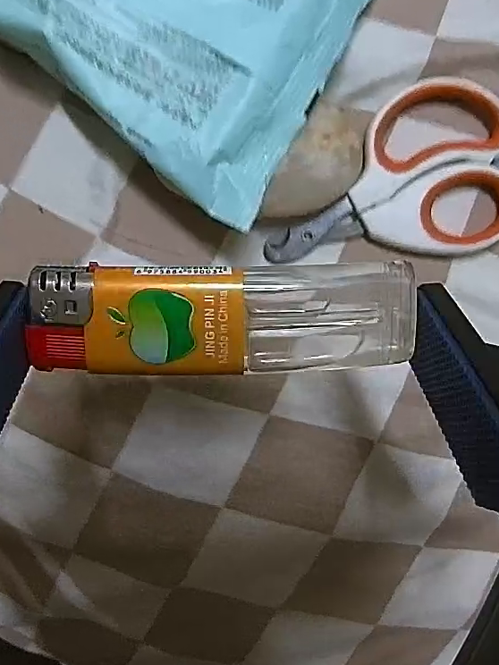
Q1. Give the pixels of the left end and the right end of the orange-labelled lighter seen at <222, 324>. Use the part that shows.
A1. <24, 323> and <419, 309>

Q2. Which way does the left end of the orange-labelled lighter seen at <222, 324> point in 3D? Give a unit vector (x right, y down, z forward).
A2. x=-0.99, y=0.05, z=-0.15

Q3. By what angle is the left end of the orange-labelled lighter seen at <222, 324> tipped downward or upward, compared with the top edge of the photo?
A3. 2° downward

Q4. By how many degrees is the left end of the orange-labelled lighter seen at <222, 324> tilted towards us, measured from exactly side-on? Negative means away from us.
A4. 7

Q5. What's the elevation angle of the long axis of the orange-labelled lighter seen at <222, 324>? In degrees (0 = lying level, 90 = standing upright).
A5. 8°

